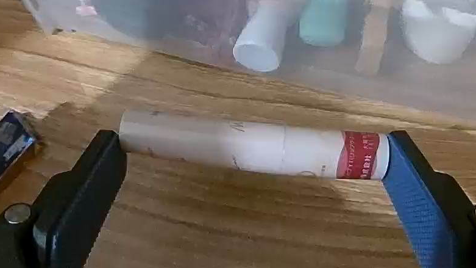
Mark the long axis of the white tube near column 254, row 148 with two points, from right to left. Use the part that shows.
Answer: column 391, row 159 and column 119, row 127
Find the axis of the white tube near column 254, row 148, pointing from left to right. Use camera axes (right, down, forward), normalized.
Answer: [0.99, 0.12, -0.09]
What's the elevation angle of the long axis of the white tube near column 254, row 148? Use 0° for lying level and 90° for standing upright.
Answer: 4 degrees
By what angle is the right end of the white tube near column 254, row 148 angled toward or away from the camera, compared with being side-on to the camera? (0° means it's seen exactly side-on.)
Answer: Toward by 2 degrees
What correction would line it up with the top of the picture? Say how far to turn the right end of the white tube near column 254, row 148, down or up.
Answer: Turn it up by 7 degrees
